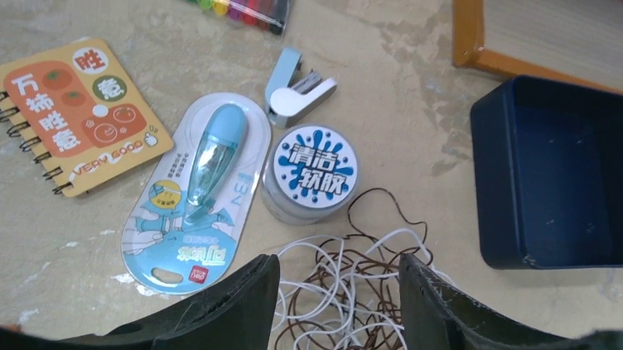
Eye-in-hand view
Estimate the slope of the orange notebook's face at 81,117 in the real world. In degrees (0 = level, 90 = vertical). 3 degrees.
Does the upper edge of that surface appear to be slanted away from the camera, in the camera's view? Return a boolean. True
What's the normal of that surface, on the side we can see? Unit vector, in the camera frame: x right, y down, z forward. [0.23, -0.28, -0.93]
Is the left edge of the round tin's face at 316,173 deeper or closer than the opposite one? Closer.
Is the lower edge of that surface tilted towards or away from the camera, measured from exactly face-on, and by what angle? Towards by 15 degrees.
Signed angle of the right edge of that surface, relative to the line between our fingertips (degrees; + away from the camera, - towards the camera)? 17
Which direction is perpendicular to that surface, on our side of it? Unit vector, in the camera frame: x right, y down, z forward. [0.19, -0.25, -0.95]
